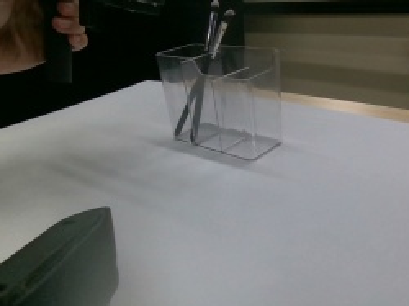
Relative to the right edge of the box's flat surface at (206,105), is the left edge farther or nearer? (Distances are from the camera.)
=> Farther.
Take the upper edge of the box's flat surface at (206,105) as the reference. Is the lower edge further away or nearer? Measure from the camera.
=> Further away.
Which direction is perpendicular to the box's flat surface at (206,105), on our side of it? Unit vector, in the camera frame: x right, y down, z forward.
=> x=-0.69, y=0.41, z=-0.60
